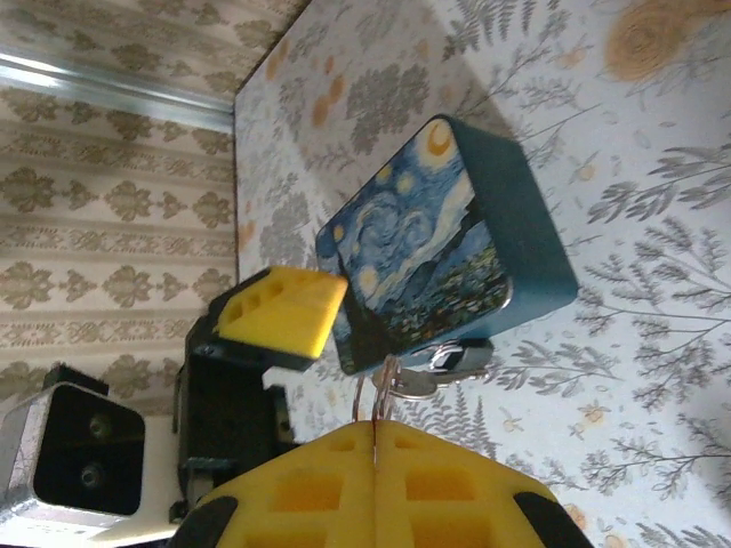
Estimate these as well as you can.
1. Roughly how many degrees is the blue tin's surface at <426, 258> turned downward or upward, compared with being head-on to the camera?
3° up
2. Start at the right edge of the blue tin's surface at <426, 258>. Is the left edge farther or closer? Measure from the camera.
farther
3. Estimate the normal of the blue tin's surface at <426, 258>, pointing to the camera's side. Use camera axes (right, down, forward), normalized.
[-0.80, -0.02, -0.59]
